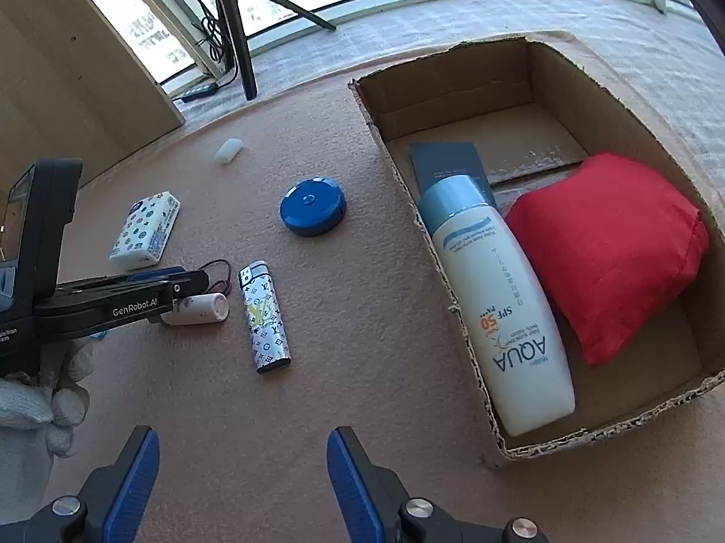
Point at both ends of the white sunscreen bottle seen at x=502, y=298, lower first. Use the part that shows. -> x=541, y=426 and x=442, y=178
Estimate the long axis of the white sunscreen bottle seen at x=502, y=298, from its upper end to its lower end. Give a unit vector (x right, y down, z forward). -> [0.23, 0.81, -0.54]
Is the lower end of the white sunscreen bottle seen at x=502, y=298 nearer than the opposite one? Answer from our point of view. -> yes
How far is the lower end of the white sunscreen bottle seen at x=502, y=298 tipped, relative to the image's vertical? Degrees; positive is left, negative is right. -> -22
